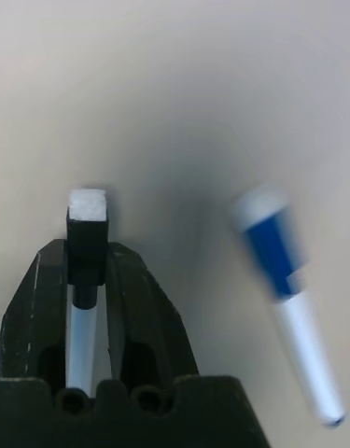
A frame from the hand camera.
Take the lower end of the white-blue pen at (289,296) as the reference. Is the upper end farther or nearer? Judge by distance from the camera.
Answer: Nearer.
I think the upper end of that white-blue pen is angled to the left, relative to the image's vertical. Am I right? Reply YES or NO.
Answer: YES
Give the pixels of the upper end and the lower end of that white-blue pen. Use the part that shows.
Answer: (254,189) and (332,426)
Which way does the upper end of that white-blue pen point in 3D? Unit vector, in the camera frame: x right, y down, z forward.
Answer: [-0.33, -0.84, -0.44]
